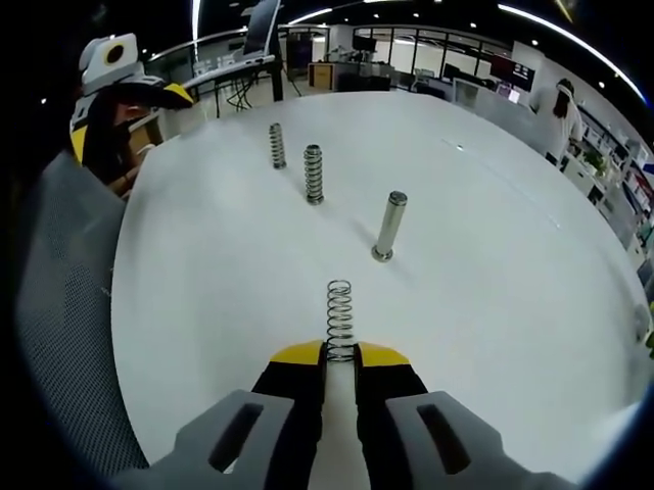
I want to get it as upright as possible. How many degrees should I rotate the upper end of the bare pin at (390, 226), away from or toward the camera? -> Turn it away from the camera by 1°
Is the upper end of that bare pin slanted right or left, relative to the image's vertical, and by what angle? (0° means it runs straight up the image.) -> Right by 16°
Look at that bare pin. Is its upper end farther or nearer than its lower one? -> Nearer
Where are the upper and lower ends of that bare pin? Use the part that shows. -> (399, 191) and (379, 261)
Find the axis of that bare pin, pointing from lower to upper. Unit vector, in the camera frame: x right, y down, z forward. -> (-0.01, -0.63, -0.78)
